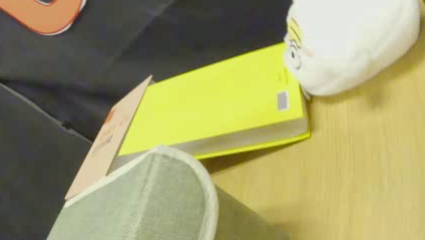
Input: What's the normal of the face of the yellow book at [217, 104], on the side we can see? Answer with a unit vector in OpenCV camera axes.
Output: x=-0.48, y=-0.62, z=-0.62
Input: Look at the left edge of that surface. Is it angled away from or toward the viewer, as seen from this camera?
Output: away
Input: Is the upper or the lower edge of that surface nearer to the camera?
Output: lower
